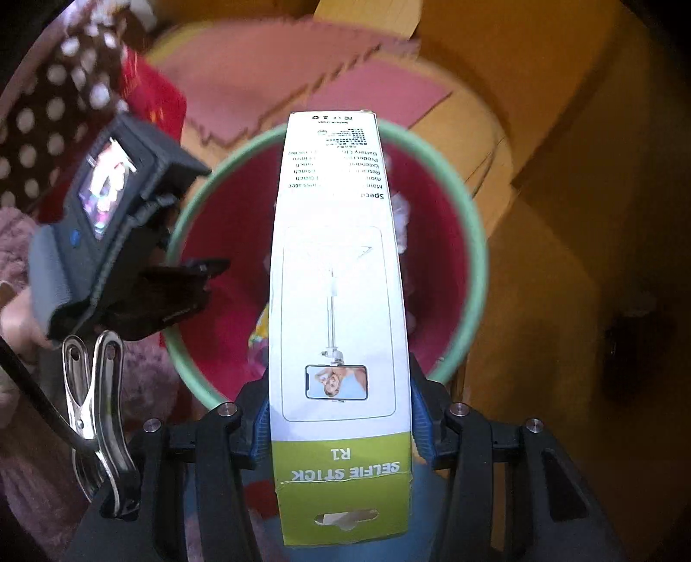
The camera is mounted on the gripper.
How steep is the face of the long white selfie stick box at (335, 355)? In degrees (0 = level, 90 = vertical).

12 degrees

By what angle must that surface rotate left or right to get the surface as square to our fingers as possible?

Turn it left by 5 degrees

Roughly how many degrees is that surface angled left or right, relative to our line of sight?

Right by 2 degrees

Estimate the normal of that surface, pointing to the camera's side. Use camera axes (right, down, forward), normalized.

x=0.07, y=-0.34, z=-0.94

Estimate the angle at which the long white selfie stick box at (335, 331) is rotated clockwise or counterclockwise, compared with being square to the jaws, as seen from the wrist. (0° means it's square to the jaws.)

Counterclockwise by 2 degrees

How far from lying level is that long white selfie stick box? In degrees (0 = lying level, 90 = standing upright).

7 degrees

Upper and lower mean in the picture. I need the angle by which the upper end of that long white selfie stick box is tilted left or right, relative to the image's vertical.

Left by 1 degree

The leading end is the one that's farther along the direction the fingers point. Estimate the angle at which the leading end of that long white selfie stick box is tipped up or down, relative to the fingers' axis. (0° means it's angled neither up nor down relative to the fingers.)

Up by 57 degrees

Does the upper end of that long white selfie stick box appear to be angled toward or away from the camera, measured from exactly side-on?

Away from the camera

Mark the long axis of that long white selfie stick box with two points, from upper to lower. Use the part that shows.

(335, 110) and (341, 548)

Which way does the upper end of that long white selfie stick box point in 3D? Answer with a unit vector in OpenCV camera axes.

x=-0.02, y=-0.94, z=0.34

